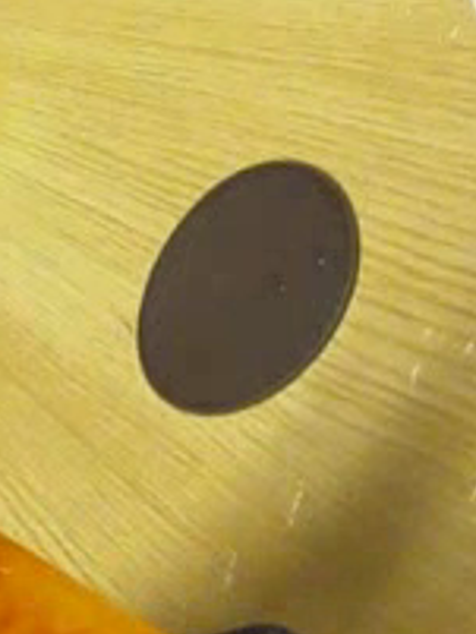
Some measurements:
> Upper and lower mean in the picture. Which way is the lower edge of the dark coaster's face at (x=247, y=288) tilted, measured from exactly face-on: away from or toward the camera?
Toward.
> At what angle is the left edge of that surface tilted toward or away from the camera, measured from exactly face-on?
Away by 34 deg.
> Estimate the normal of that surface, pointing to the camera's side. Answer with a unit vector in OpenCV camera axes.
[-0.54, -0.27, -0.80]
